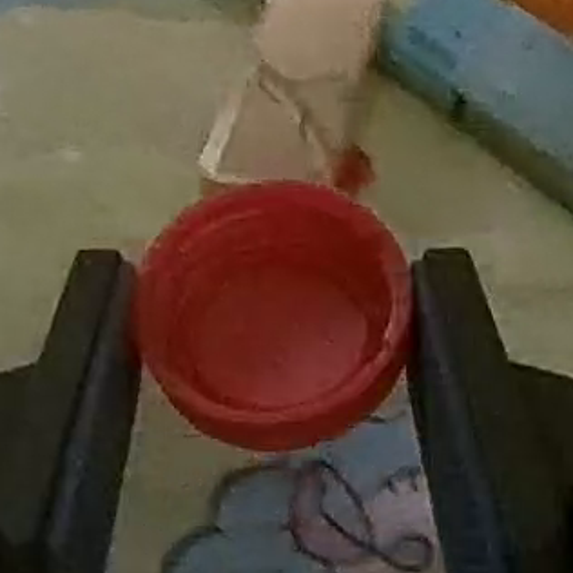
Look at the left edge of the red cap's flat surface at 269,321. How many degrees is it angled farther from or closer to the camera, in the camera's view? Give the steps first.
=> Normal (right, down, forward): [0.06, -0.20, -0.98]
Result: closer to the camera by 3 deg
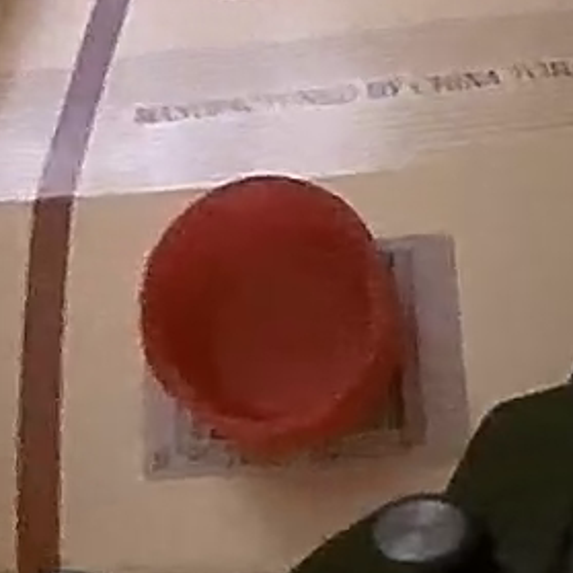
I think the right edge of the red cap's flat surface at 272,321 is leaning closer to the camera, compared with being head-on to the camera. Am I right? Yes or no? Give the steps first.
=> Normal (right, down, forward): [-0.27, -0.18, -0.94]
Result: yes
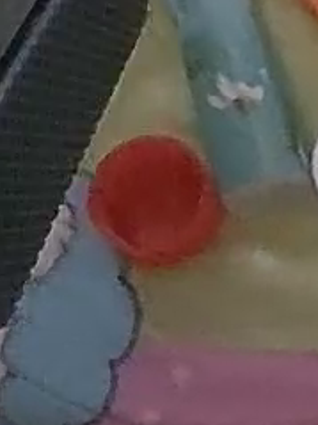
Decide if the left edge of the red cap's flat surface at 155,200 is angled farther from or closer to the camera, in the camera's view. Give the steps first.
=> Normal (right, down, forward): [-0.34, -0.31, -0.89]
Result: farther from the camera
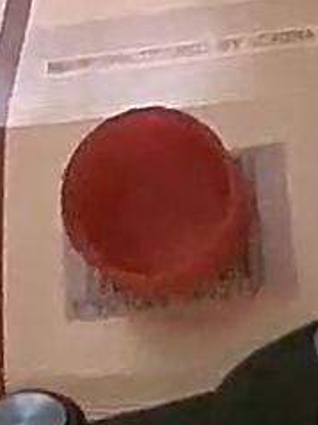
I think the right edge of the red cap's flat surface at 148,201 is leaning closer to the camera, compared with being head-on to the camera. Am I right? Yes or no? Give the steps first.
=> Normal (right, down, forward): [-0.27, -0.22, -0.94]
Result: yes
